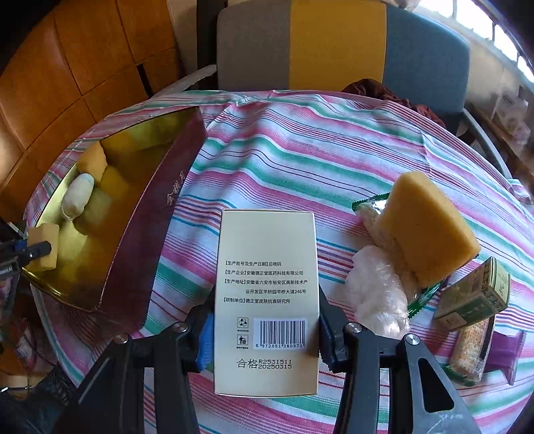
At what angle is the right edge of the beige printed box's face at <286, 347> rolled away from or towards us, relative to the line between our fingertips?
Towards by 2°
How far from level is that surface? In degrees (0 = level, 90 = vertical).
10°
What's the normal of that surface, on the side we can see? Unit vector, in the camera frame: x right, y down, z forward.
[-0.02, -0.45, -0.89]
